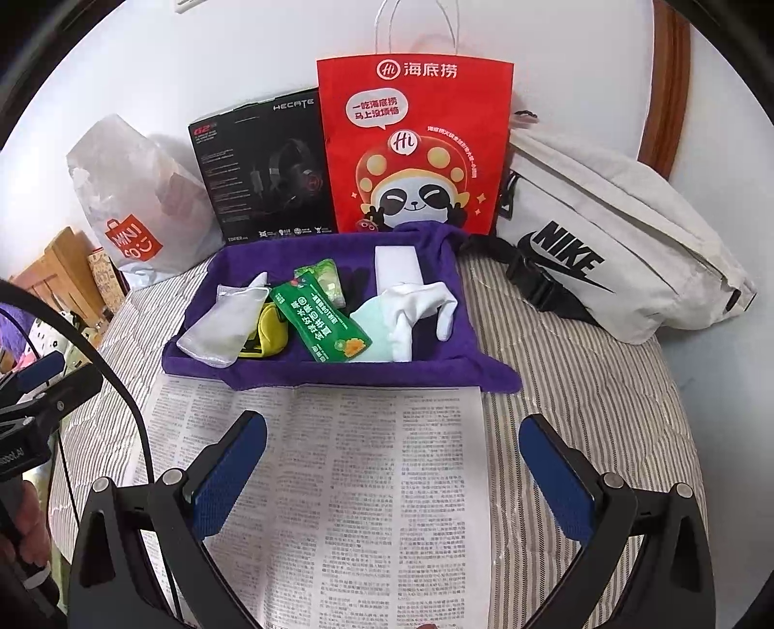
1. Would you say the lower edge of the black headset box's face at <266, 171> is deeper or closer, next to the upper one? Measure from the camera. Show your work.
Normal (right, down, forward): (-0.05, 0.74, -0.67)
Result: Deeper.
